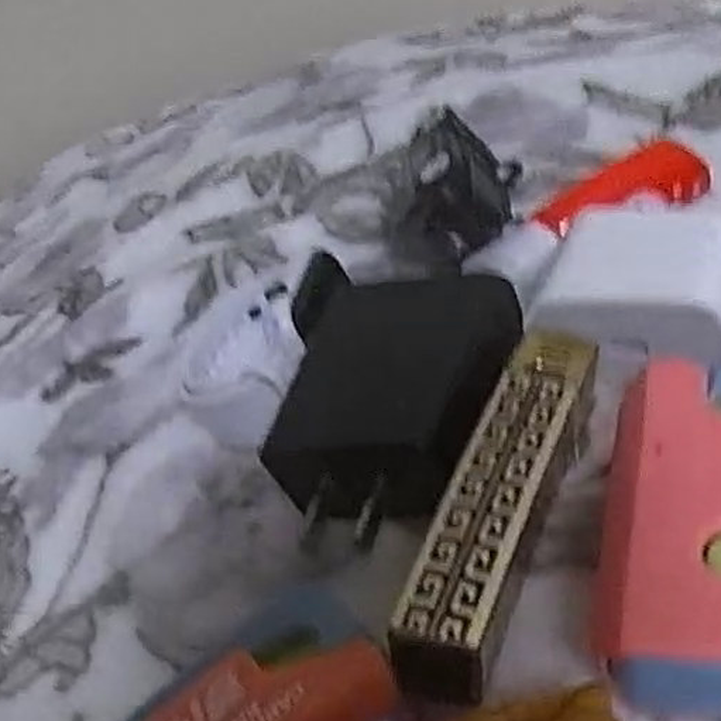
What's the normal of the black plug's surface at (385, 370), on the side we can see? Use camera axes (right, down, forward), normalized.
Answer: (-0.39, -0.68, -0.62)
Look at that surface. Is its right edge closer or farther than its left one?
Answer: closer
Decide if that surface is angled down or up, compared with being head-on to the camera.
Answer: up
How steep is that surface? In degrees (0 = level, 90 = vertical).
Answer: 6°
